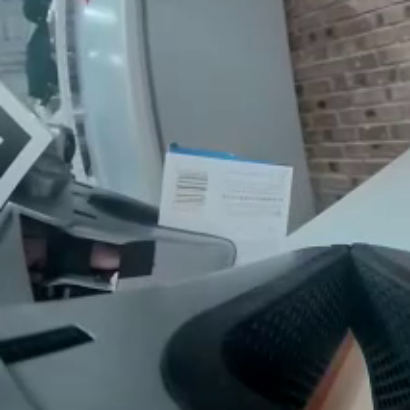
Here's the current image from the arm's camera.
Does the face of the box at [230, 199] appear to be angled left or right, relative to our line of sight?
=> Right
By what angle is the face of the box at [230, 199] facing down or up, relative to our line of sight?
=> Down by 10 degrees
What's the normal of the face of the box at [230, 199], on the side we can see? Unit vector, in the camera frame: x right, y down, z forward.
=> x=0.10, y=0.19, z=-0.98
